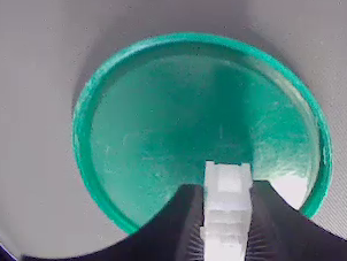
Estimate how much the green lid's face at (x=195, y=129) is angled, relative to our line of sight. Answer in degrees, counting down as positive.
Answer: 16
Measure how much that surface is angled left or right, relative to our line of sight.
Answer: left by 9°
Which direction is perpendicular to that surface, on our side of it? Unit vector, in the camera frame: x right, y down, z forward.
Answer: [-0.22, 0.28, -0.93]
